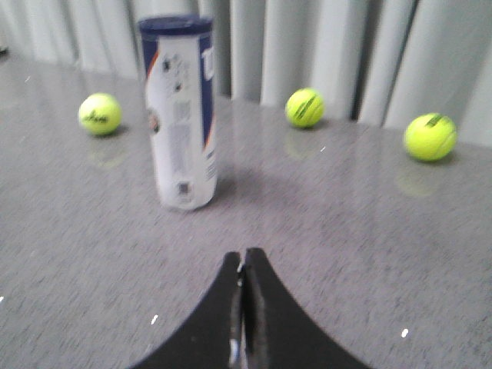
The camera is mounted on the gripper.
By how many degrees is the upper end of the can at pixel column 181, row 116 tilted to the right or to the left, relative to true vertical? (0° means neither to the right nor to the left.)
To the right by 3 degrees.

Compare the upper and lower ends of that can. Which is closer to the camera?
The upper end.

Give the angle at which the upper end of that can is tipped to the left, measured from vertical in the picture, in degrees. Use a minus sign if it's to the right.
3

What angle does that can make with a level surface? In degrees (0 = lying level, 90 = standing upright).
85 degrees.

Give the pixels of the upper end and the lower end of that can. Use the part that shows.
column 174, row 15 and column 186, row 209

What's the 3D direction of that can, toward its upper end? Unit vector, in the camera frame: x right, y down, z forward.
(0.04, -0.82, -0.57)

